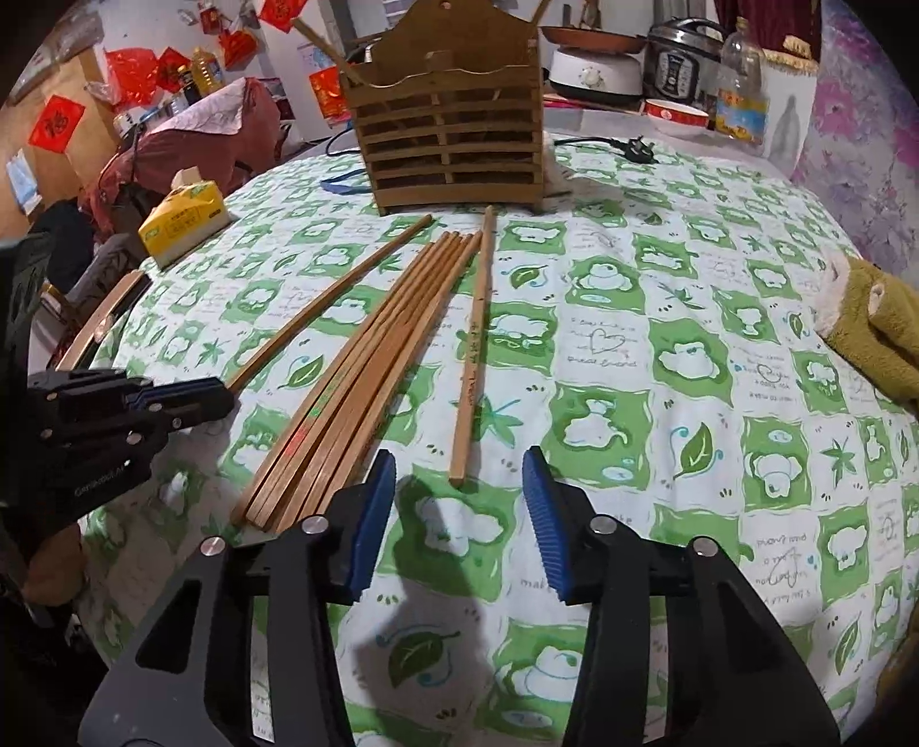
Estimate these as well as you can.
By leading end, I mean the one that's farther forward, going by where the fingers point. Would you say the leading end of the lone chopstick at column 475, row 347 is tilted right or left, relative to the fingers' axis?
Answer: right
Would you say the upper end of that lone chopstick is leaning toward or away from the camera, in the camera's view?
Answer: away
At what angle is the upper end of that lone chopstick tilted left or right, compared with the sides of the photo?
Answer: 7 degrees right
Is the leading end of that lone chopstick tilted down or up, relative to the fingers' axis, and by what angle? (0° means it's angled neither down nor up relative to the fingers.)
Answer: 37 degrees up
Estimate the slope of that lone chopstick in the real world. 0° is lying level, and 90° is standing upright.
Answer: 0 degrees
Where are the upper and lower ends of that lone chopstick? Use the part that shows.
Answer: column 491, row 206 and column 457, row 487
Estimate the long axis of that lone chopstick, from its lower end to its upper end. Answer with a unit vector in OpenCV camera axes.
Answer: x=0.12, y=-0.79, z=0.60
